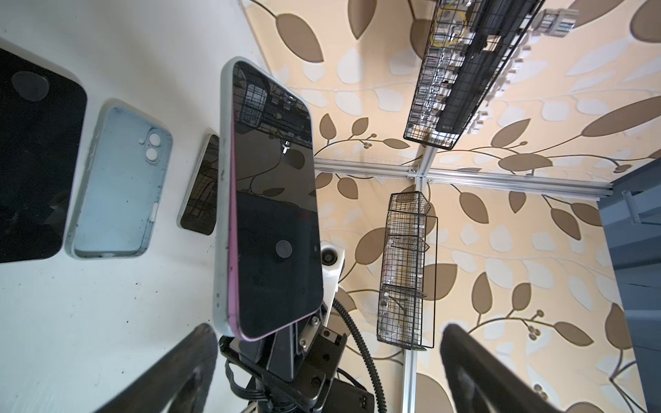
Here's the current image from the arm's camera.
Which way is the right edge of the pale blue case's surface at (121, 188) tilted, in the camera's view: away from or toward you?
Away

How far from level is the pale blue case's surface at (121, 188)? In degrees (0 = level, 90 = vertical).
2°

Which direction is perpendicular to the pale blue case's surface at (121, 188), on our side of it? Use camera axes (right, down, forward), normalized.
x=0.96, y=0.12, z=-0.25

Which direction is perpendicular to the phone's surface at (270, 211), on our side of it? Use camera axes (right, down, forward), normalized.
x=0.81, y=-0.17, z=-0.56

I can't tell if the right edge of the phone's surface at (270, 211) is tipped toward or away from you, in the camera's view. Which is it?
Away

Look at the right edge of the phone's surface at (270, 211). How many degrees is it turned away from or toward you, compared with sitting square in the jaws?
Away by 54°

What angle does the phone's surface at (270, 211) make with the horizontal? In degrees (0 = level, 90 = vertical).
27°

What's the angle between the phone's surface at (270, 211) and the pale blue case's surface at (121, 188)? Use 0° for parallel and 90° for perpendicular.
26°

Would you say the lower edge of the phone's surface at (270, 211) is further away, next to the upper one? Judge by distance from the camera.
No

